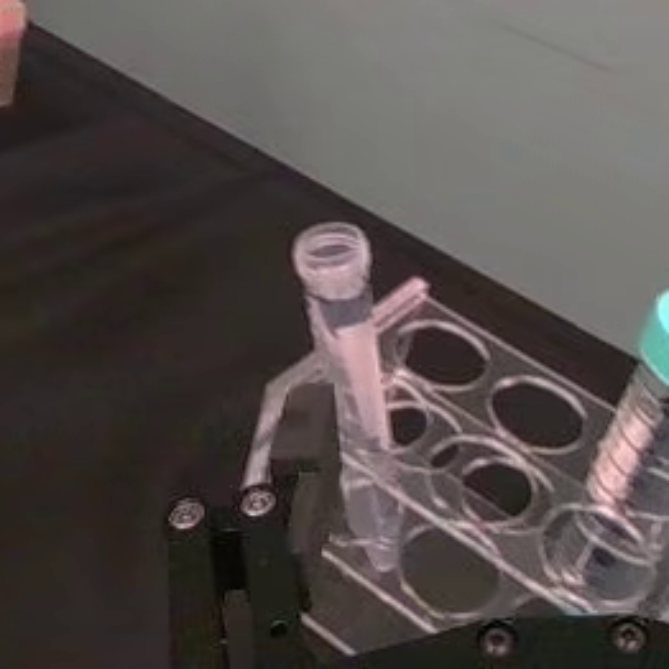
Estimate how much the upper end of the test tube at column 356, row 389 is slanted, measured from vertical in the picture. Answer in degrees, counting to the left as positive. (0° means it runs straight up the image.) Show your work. Ends: upper column 328, row 223; lower column 387, row 571
Result: 10
